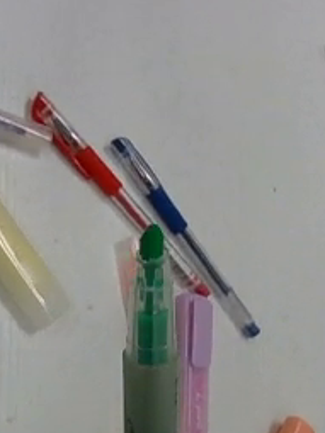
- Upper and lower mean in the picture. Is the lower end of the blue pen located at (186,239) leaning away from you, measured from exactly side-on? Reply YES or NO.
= YES
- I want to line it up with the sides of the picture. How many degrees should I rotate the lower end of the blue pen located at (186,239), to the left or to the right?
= turn it to the left by 34 degrees
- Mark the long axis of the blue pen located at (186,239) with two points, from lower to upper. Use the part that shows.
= (253,337) and (116,137)
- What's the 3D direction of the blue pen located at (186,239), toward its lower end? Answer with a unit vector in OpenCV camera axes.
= (0.56, 0.80, 0.21)
